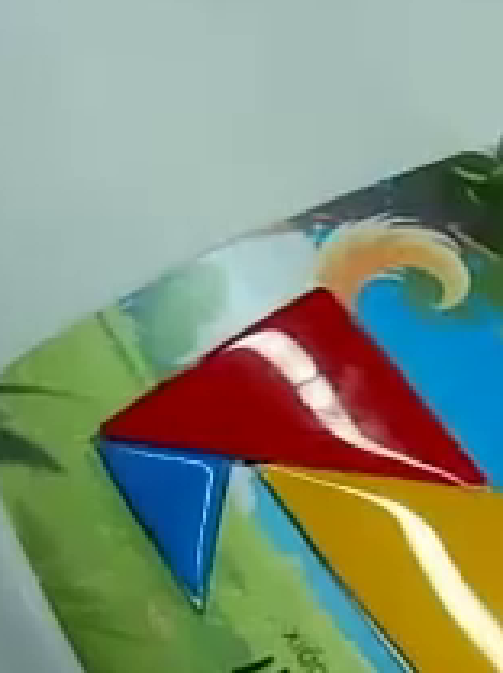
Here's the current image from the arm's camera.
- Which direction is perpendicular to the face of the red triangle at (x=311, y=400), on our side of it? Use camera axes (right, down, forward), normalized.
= (-0.08, -0.50, -0.86)
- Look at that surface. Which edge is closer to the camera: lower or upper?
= Lower.
